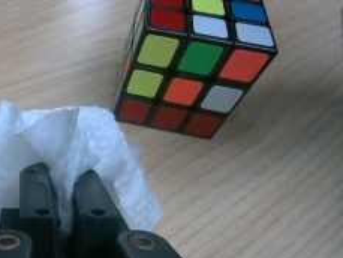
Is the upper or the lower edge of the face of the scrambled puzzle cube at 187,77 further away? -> the lower edge
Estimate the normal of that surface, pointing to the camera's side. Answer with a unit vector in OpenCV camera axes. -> (0.03, 0.70, -0.71)
